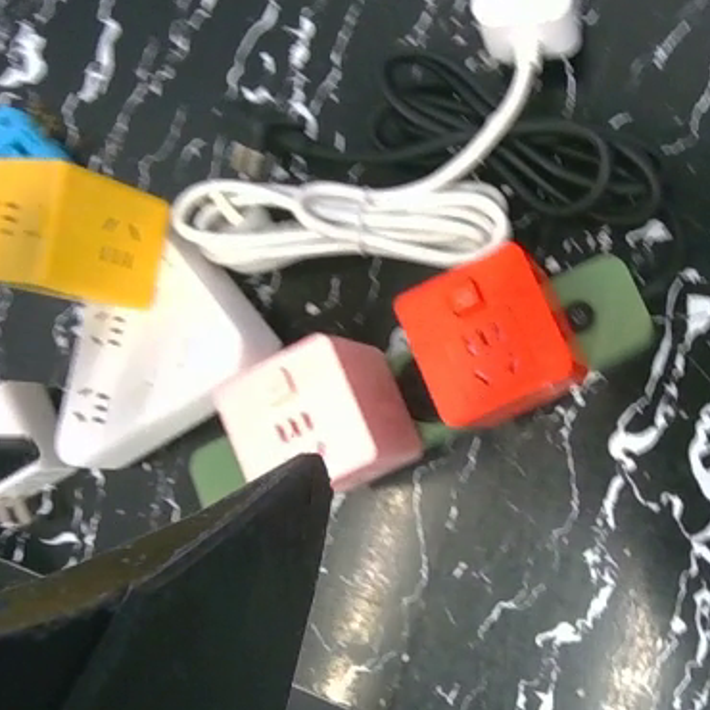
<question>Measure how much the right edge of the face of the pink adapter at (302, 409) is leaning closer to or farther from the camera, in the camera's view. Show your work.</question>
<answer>Normal (right, down, forward): (-0.42, -0.10, -0.90)
Result: closer by 28 deg</answer>
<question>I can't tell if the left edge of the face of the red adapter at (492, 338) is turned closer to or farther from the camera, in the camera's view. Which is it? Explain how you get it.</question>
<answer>Normal (right, down, forward): (-0.40, -0.09, -0.91)
Result: farther</answer>
